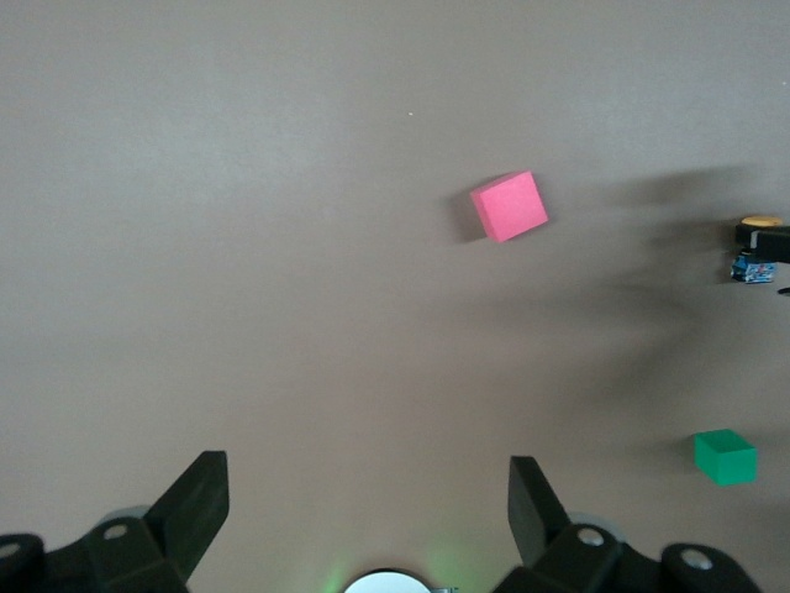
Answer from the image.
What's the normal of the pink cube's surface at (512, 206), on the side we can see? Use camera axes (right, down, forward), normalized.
(0.01, 0.23, -0.97)
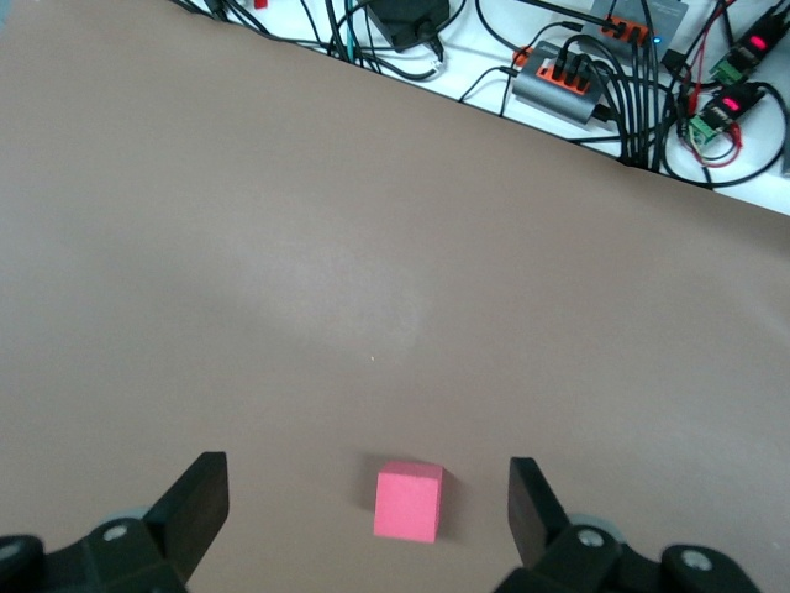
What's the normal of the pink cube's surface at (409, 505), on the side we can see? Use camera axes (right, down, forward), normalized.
(-0.18, -0.15, -0.97)
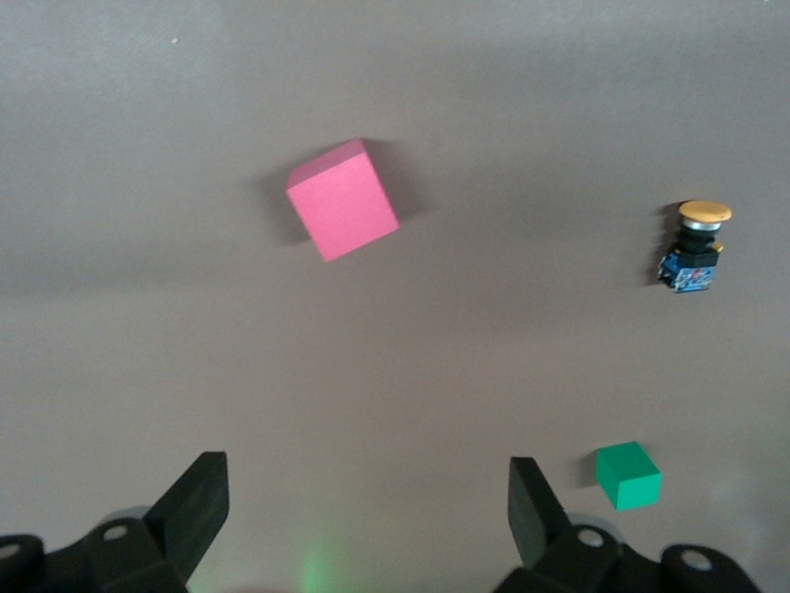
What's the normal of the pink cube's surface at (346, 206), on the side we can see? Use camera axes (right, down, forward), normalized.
(0.12, 0.45, -0.89)
